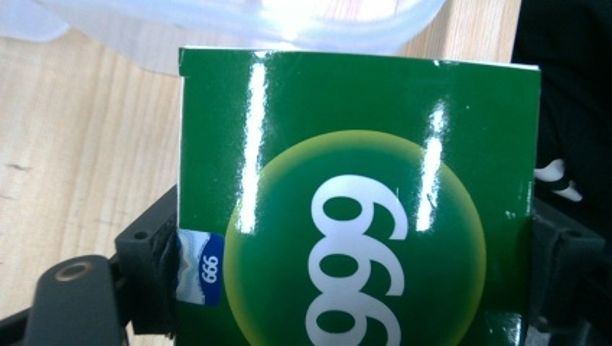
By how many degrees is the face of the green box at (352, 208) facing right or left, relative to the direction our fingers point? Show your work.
Normal (right, down, forward): (-0.04, 0.04, -1.00)
Fingers: (0.00, -0.30, 0.95)
Result: 2 deg left.
